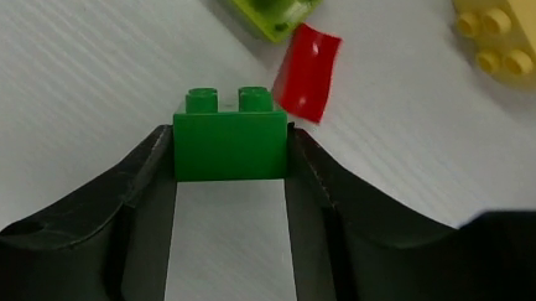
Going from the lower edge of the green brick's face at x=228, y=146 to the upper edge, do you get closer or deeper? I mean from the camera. Closer.
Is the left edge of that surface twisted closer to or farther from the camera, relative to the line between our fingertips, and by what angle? Closer by 3 degrees.
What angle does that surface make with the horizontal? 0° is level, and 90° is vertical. 4 degrees.
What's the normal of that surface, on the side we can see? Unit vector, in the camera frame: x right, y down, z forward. x=0.11, y=0.24, z=-0.96
